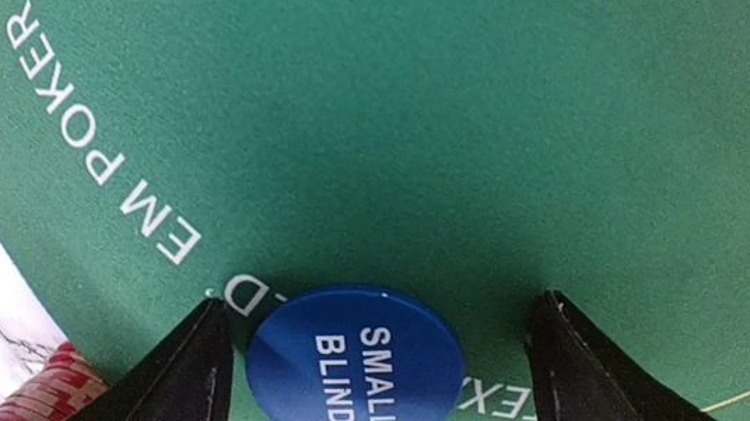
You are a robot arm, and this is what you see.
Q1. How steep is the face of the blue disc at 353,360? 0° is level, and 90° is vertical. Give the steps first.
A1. Normal (right, down, forward): [-0.02, 0.32, -0.95]
Up: [-0.04, 0.35, -0.94]
Result: 2 degrees

